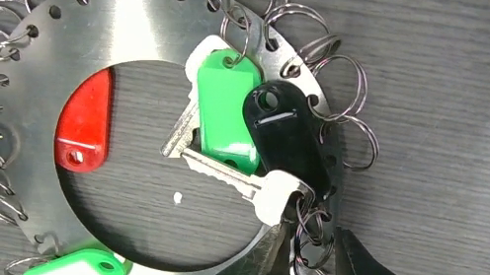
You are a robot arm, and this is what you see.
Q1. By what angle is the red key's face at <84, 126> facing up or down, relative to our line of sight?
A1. Down by 16 degrees

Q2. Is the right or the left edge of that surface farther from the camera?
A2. The left edge

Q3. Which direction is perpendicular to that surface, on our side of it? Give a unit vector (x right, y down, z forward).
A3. [-0.29, 0.22, -0.93]

